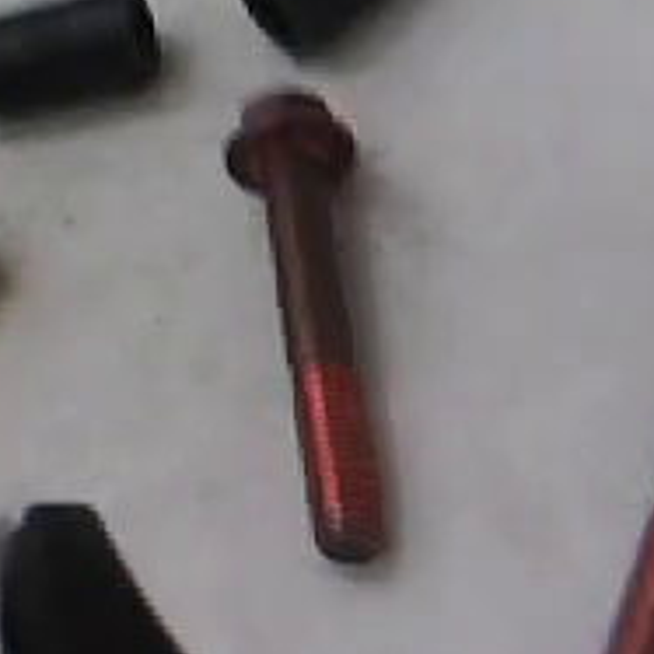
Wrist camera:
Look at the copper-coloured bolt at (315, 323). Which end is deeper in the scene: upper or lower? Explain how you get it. Ends: upper (280, 91); lower (351, 563)
Axis, lower to upper (right, down, forward): [-0.12, -0.82, 0.55]
Result: upper
